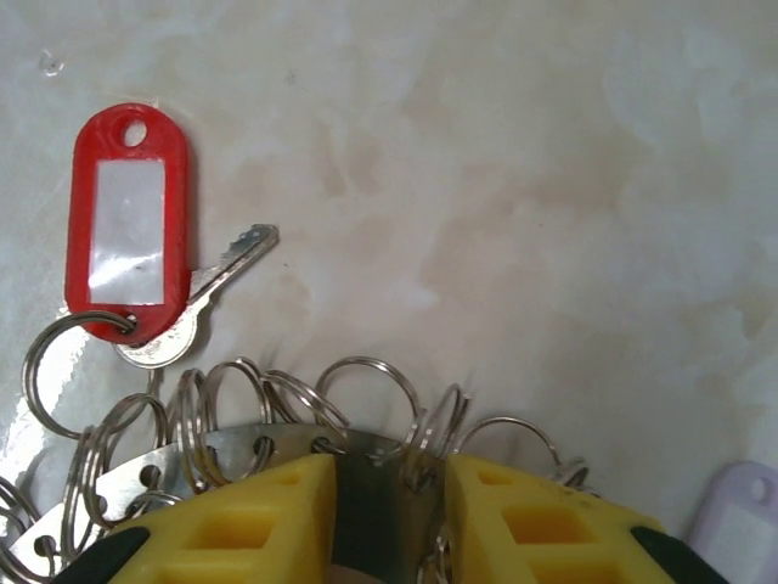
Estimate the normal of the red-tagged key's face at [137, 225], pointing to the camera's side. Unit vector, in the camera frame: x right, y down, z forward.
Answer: x=0.25, y=-0.09, z=-0.96
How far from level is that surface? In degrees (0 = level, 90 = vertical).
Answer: 7°
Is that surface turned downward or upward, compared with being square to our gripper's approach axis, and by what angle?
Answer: 30° upward
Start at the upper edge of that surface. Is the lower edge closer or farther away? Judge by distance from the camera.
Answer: Closer
